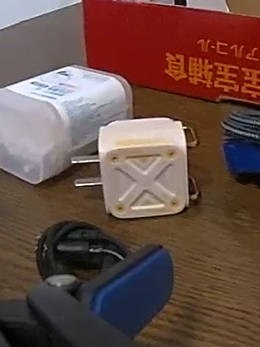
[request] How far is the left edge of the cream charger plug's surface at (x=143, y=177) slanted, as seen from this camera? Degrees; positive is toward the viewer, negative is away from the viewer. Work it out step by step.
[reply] Normal (right, down, forward): x=0.00, y=0.45, z=-0.89
Result: 2
